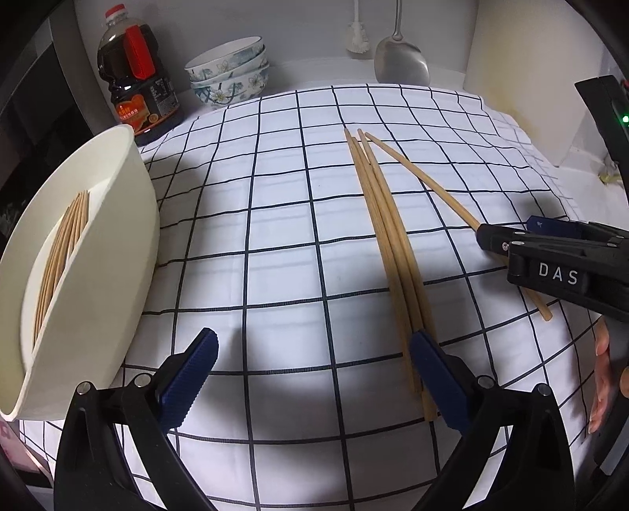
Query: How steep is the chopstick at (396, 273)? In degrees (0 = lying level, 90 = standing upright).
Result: 1°
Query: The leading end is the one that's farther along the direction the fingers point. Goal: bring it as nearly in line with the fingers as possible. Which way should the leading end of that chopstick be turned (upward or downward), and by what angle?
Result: turn it downward by 45°
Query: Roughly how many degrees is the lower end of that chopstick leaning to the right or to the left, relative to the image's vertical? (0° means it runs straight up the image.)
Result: to the right by 13°
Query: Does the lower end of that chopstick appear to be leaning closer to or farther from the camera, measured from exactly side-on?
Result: closer to the camera
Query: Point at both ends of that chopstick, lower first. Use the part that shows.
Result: (420, 422) and (350, 127)
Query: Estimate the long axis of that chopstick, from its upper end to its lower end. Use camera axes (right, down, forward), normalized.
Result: [0.06, 0.85, -0.52]
